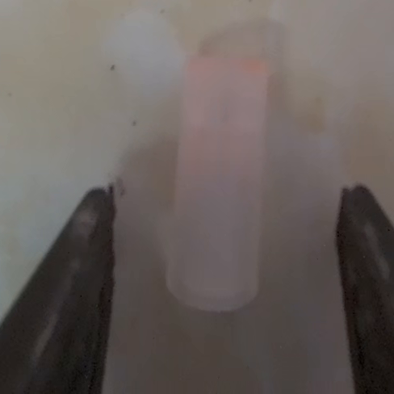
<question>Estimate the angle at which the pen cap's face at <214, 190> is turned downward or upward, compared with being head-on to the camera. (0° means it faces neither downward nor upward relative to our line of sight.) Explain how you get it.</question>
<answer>Normal (right, down, forward): (-0.02, 0.18, -0.98)
Result: Down by 10 deg.</answer>
